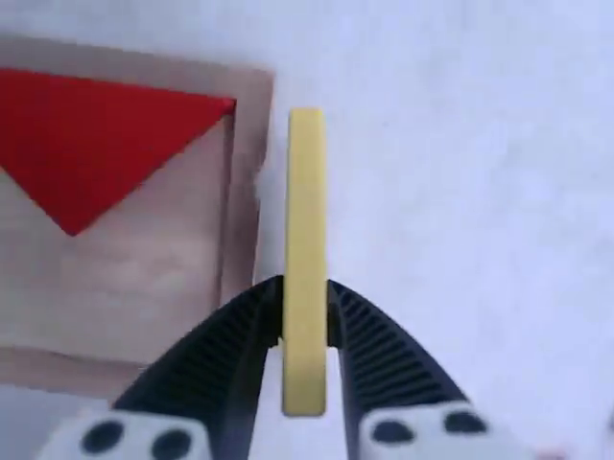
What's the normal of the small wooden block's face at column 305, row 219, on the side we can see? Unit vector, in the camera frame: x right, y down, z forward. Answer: [0.03, -0.14, -0.99]
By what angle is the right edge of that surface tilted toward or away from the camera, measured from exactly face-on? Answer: 1 deg away.
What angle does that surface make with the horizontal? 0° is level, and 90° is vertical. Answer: 27 deg.
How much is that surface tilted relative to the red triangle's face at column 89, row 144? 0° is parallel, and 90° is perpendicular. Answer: 29 deg.
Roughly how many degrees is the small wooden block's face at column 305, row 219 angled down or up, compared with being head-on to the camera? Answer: 9 deg up.
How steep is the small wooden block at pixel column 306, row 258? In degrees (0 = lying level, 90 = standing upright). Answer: 28 deg.
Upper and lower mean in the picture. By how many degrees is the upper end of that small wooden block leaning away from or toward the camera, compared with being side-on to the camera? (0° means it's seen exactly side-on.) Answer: 6 deg away.
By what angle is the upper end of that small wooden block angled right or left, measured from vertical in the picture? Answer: 0 deg.
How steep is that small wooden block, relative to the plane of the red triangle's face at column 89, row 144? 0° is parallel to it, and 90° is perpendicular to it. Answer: 30 deg.
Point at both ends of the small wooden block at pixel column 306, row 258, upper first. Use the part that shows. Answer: column 306, row 108 and column 305, row 415
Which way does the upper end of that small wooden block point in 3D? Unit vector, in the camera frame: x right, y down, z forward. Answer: [0.00, -0.99, 0.16]
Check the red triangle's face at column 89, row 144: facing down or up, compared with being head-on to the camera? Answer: Down.
